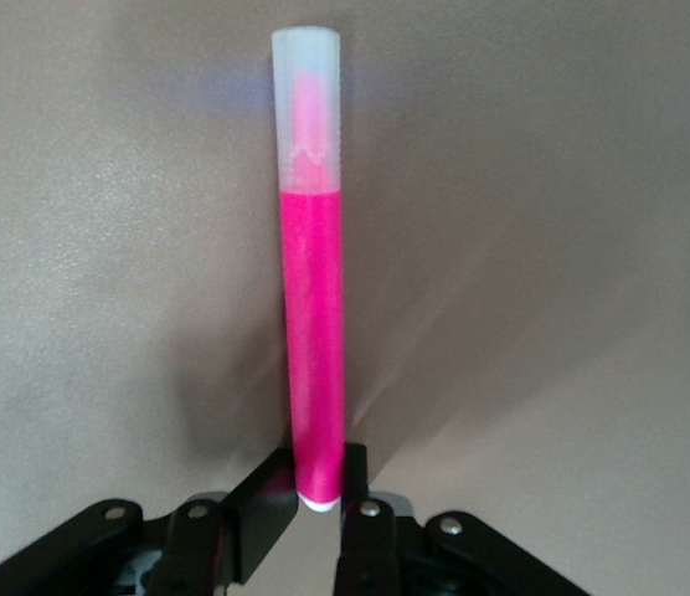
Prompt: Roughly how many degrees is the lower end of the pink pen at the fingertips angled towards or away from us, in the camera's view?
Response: Away from us by 18 degrees

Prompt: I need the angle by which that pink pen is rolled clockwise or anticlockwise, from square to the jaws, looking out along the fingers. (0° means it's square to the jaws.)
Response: 0 degrees

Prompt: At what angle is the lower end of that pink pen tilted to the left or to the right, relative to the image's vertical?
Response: To the right by 2 degrees

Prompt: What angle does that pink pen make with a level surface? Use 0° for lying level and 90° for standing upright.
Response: 1 degree

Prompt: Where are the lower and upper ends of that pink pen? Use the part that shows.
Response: (319,511) and (306,27)

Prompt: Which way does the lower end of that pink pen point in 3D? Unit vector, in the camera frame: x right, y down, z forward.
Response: (0.01, 0.95, 0.30)

